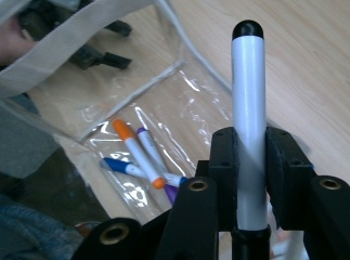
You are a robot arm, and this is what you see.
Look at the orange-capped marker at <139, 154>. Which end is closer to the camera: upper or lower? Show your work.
Ends: upper <115, 120>; lower <162, 187>
Axis, lower to upper (right, down, forward): (-0.55, -0.71, 0.44)
Result: the lower end
